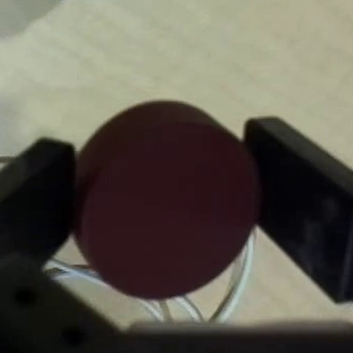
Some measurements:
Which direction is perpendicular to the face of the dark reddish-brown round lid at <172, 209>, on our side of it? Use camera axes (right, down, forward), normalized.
(0.23, 0.35, -0.91)
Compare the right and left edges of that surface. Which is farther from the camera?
right
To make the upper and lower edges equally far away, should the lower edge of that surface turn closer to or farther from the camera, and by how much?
turn it closer to the camera by 24°
